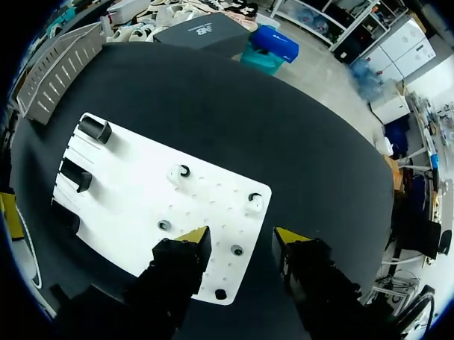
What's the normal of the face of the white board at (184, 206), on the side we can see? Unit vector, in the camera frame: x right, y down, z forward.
(0.15, -0.20, -0.97)
